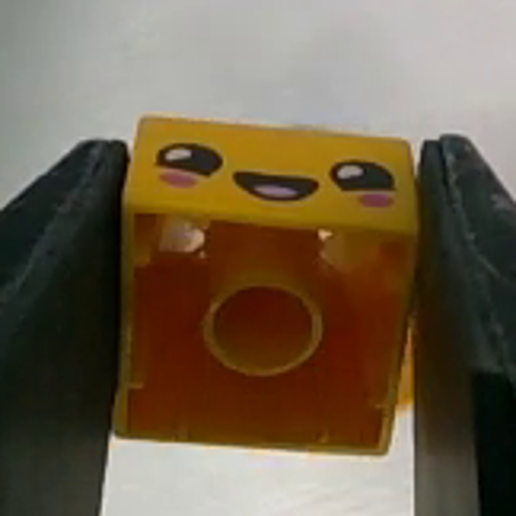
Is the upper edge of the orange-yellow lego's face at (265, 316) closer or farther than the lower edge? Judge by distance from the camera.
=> closer
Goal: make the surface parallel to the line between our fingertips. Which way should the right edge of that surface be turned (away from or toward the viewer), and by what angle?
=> 0°
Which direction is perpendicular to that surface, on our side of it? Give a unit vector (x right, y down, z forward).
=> (-0.03, 0.51, -0.86)
